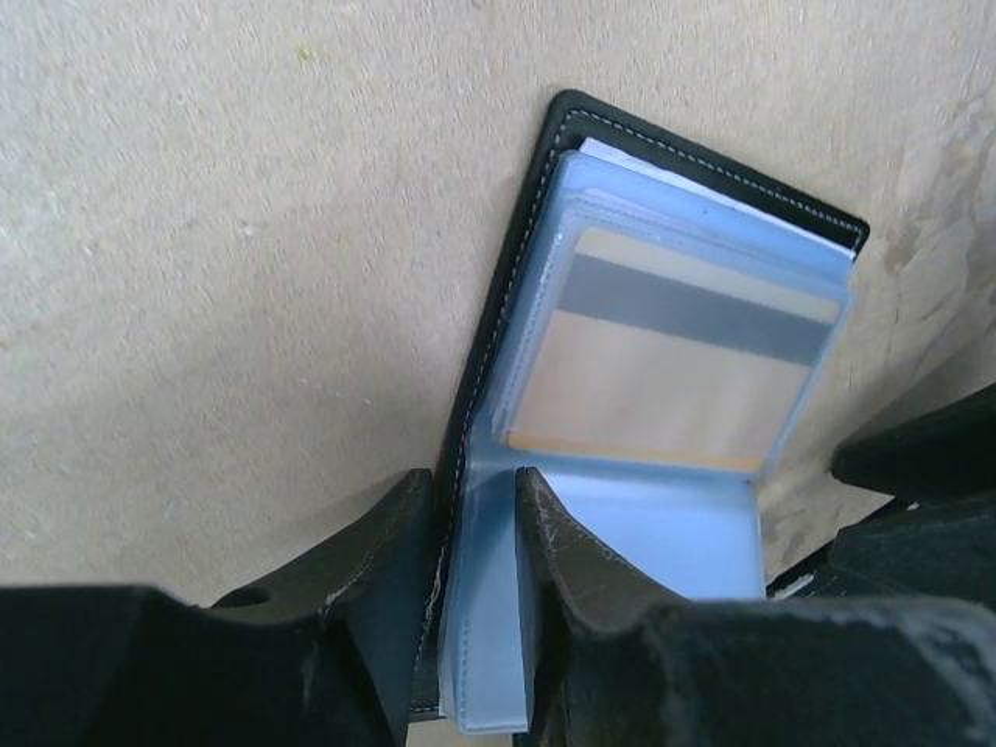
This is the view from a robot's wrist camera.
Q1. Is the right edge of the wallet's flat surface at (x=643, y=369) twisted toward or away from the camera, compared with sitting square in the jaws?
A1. away

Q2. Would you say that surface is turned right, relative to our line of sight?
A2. yes

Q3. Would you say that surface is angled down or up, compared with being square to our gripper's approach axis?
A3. up

